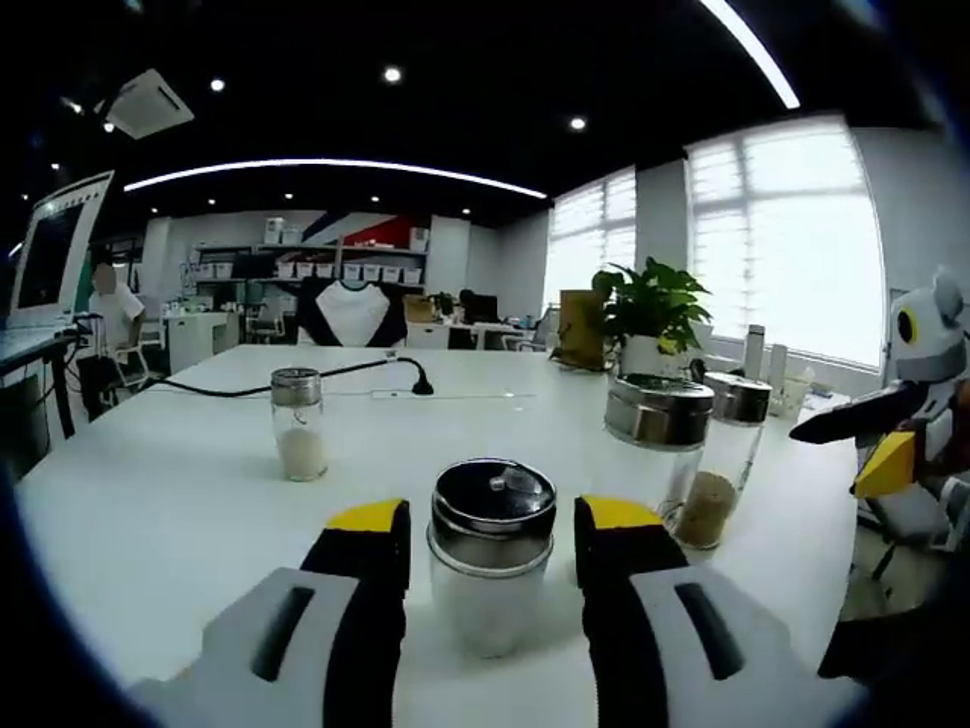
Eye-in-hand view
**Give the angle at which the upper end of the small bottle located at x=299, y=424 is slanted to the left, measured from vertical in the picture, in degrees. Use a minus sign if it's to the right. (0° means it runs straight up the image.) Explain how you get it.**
Ends: upper x=296, y=367; lower x=305, y=480
Result: 5

